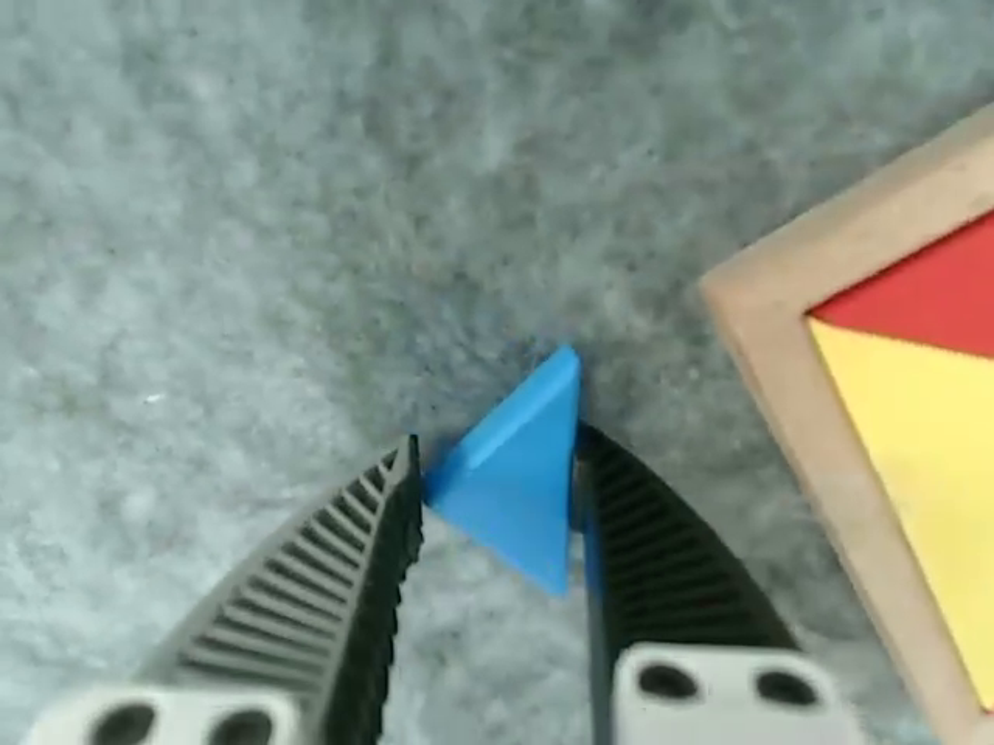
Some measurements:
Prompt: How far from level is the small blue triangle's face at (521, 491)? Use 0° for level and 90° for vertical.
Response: 4°.

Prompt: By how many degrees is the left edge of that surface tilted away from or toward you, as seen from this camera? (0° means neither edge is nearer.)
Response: Toward me by 7°.

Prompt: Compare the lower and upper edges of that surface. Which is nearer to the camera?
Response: The upper edge.

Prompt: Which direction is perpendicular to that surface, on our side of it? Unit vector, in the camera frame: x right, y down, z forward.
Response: x=0.06, y=0.46, z=-0.88

